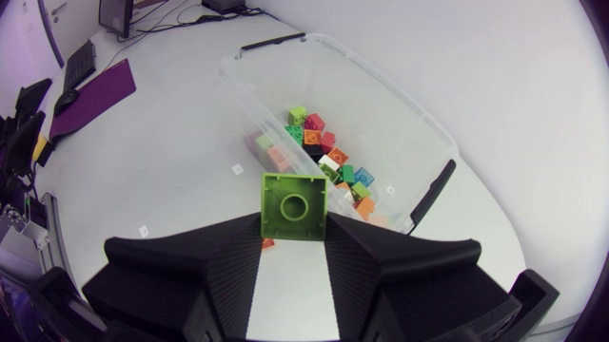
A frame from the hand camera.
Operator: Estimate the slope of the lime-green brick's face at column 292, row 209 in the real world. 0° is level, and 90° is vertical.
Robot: 22 degrees
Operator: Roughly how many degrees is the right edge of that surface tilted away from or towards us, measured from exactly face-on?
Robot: away from us by 2 degrees
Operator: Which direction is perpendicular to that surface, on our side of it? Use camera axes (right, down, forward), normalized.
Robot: (0.08, -0.12, -0.99)
